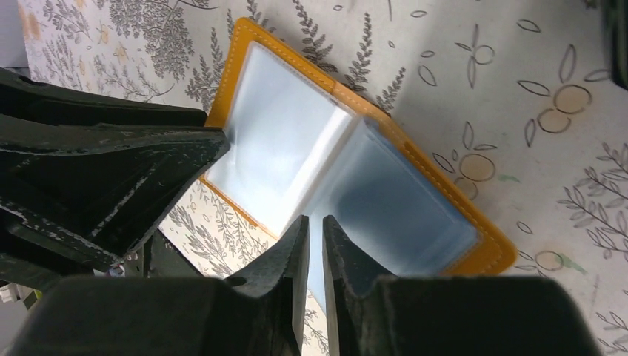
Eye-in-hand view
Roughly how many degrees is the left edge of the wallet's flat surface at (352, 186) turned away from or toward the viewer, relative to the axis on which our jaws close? 36° away from the viewer
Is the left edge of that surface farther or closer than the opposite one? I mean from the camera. farther
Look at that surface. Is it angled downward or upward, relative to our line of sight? downward
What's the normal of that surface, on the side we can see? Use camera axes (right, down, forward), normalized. x=-0.60, y=0.25, z=-0.76
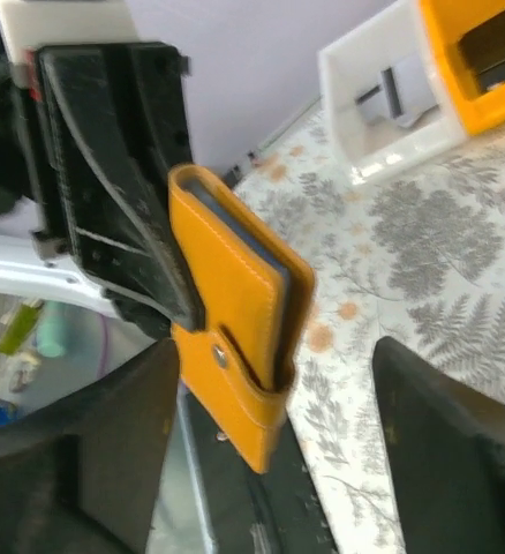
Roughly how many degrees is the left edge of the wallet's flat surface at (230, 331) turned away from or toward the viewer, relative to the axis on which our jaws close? 54° away from the viewer
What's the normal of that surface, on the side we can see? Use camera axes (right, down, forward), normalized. x=-0.83, y=0.28, z=-0.48
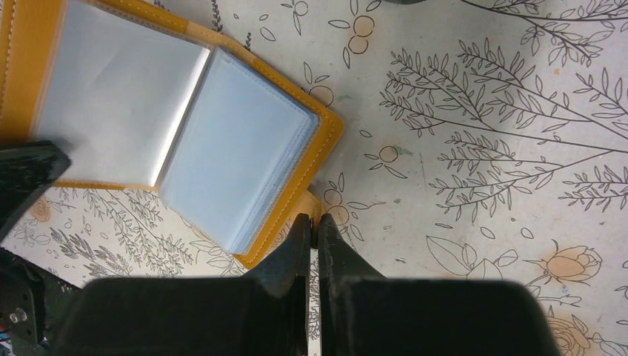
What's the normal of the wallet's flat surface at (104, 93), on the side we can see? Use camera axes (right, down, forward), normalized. x=0.52, y=0.63, z=-0.57
